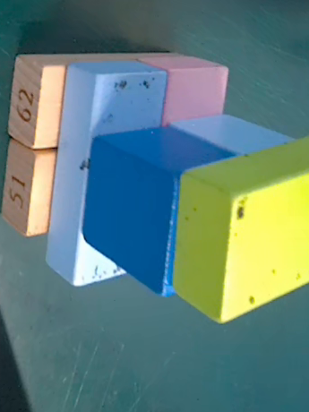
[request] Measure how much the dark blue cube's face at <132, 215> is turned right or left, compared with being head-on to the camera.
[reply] 47° left.
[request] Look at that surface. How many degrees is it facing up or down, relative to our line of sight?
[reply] 12° down.
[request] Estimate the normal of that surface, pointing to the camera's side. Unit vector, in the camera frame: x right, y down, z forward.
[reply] (-0.69, 0.14, -0.71)
